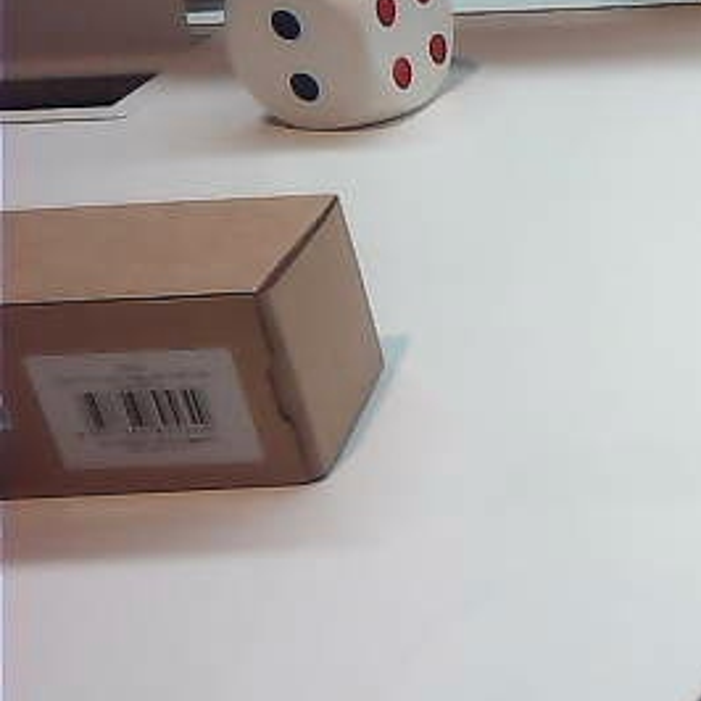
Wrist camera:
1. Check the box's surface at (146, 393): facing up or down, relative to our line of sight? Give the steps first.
Normal (right, down, forward): x=-0.32, y=0.51, z=-0.80
Result: down
